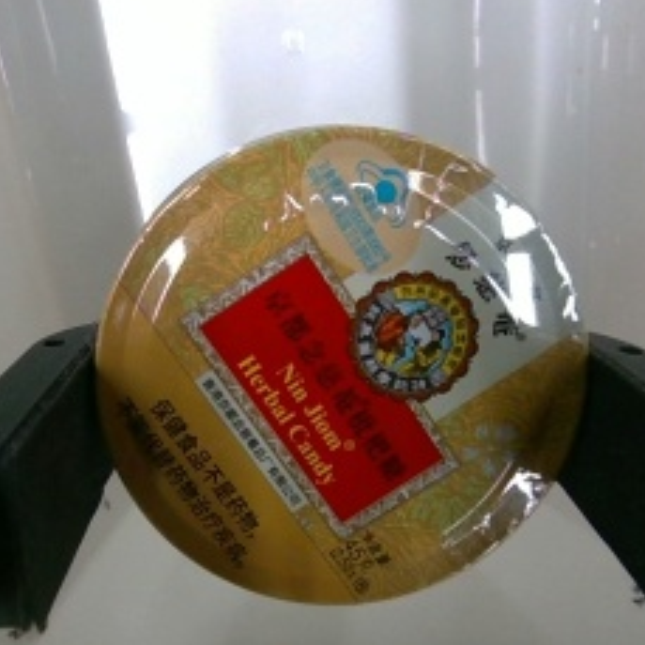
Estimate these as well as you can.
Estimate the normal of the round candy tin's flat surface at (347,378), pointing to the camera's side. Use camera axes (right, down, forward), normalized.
x=0.08, y=0.23, z=-0.97
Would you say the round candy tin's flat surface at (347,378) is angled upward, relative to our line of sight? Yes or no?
No
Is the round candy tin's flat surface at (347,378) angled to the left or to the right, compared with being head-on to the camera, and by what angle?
To the right by 7 deg
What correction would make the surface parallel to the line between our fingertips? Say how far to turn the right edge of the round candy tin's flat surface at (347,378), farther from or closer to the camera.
0 deg
